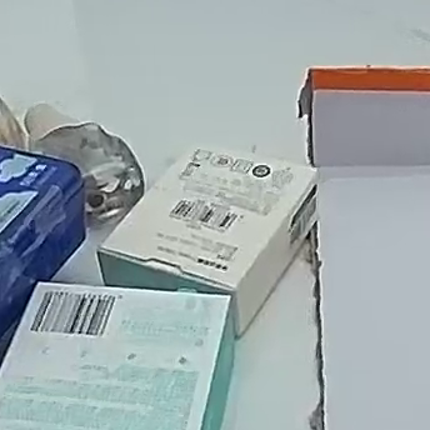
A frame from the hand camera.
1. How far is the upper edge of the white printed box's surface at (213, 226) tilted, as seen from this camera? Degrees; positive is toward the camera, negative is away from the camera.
-50
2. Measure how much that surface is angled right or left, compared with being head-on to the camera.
Left by 6°.
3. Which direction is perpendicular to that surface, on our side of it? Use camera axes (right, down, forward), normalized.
x=-0.07, y=-0.77, z=-0.64
